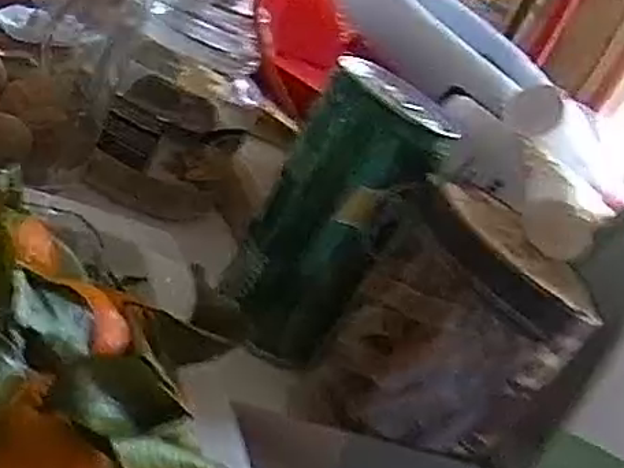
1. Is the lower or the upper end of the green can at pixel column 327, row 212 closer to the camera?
upper
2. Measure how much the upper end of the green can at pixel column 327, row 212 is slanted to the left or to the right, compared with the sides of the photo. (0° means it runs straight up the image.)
26° right
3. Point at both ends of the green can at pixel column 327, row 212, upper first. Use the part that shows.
column 393, row 75 and column 256, row 351
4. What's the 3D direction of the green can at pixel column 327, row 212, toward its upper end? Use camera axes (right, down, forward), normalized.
x=0.46, y=-0.84, z=-0.29
